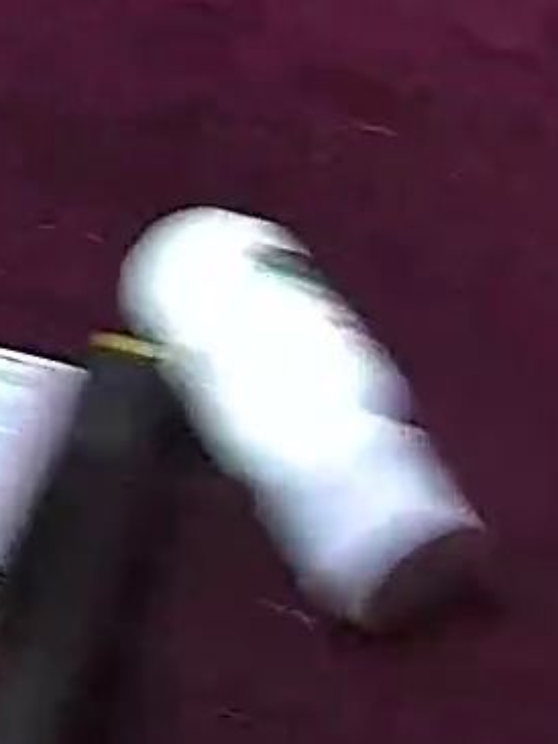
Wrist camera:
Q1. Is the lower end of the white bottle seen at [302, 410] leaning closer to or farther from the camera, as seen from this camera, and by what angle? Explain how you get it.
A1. Ends: lower [423, 618]; upper [164, 212]
Axis, upper to lower (right, down, forward): (0.50, 0.71, -0.50)
Result: 29 degrees closer to the camera

